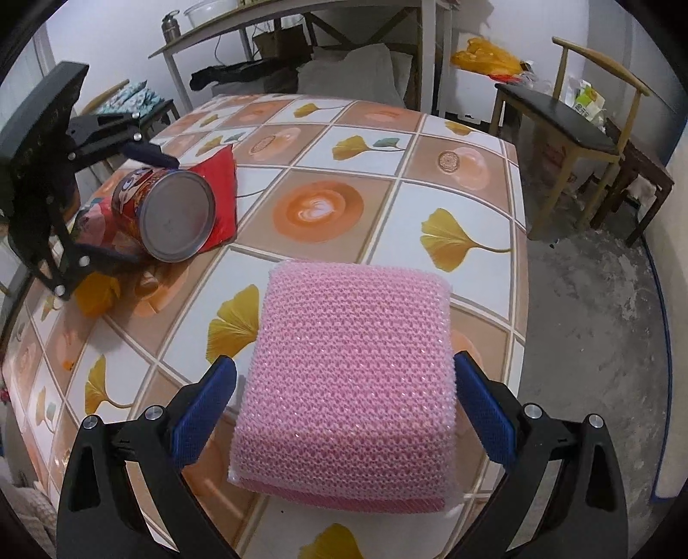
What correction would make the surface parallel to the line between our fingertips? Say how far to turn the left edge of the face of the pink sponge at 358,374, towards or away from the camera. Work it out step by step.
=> Normal (right, down, forward): [-0.10, -0.58, -0.81]
Line between the fingertips: [1.00, 0.00, 0.01]
Result: turn it towards the camera by 6°
